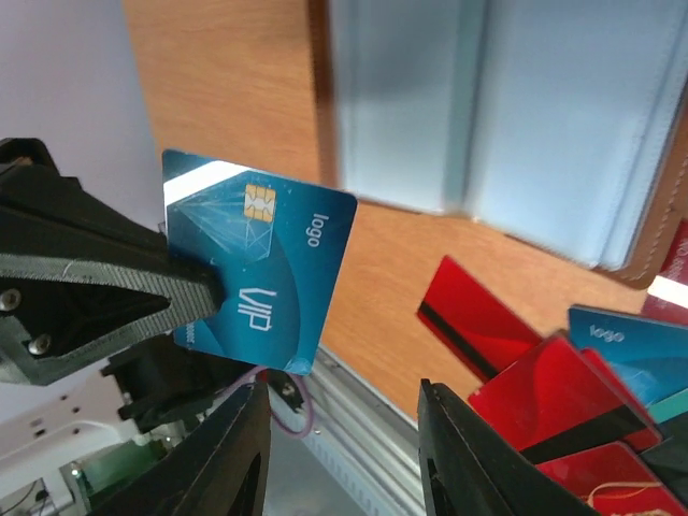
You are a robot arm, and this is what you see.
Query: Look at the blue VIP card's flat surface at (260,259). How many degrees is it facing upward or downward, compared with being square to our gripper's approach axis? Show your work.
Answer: Normal (right, down, forward): [-0.19, 0.60, -0.78]
Fingers: [0.00, -0.44, 0.90]
Result: 11° down
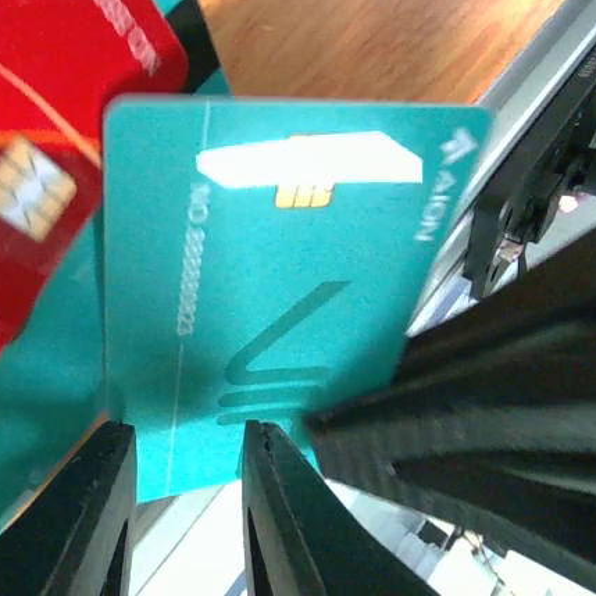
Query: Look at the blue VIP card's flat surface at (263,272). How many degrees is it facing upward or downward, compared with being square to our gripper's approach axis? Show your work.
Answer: Normal (right, down, forward): [0.37, 0.62, -0.69]
Fingers: [-0.16, -0.50, 0.85]
Result: 10° down
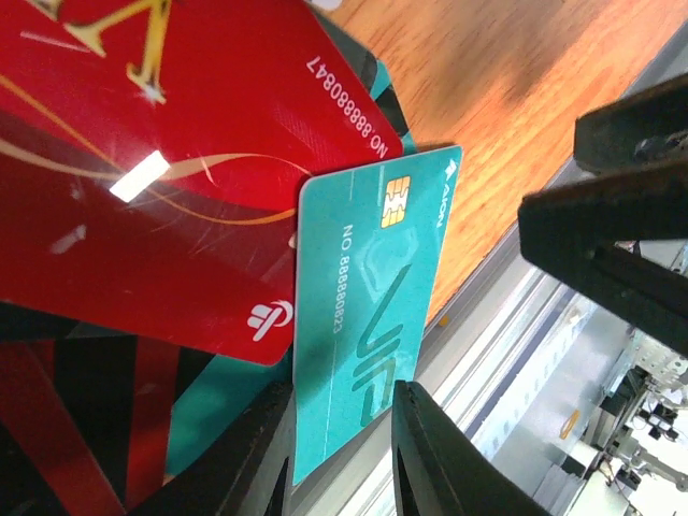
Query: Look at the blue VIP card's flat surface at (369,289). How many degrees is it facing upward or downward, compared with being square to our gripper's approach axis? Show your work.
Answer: Normal (right, down, forward): [0.69, 0.40, -0.61]
Fingers: [0.01, -0.44, 0.90]
Result: 7° down
